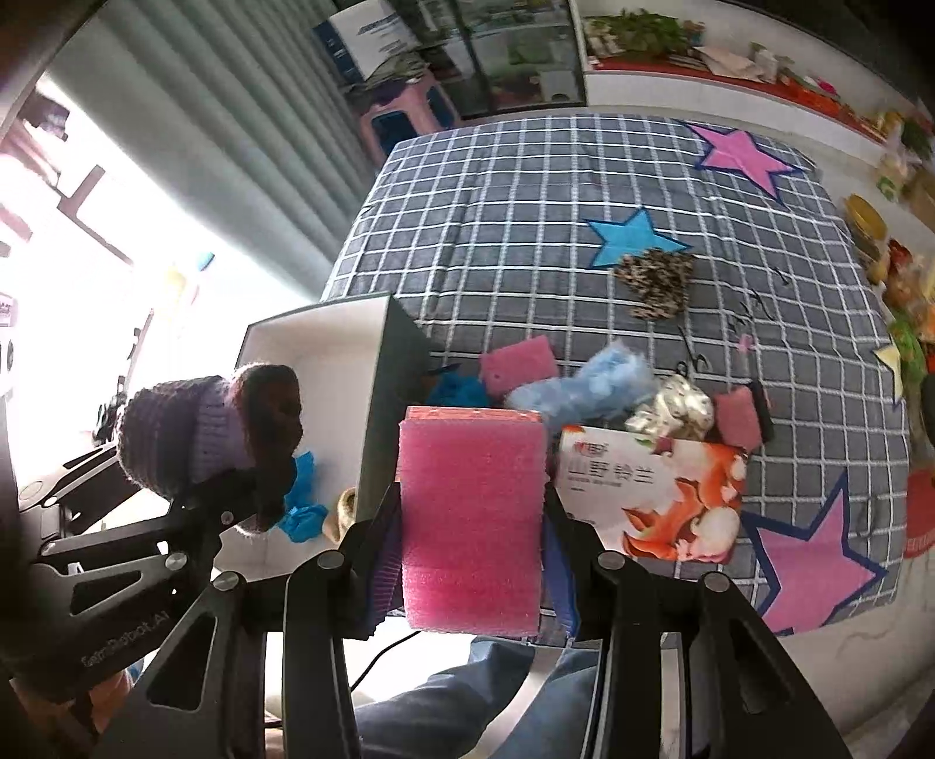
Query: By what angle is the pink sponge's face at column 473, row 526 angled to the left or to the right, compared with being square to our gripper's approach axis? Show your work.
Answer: Normal (right, down, forward): [-0.10, -0.11, -0.99]
Fingers: [0.01, -0.20, 0.98]
Result: left by 6 degrees
